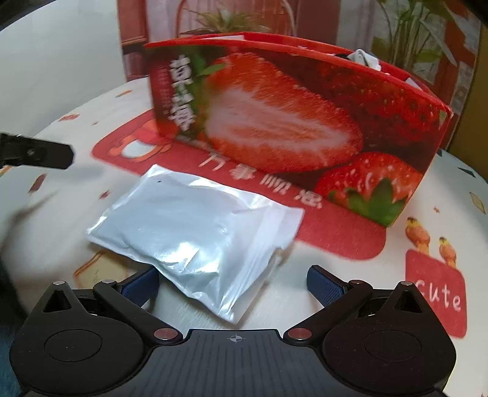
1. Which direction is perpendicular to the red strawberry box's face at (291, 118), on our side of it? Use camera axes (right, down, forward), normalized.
x=-0.50, y=0.59, z=-0.64
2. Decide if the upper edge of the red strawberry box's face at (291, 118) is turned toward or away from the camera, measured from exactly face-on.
Toward
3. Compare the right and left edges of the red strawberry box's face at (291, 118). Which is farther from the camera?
Left
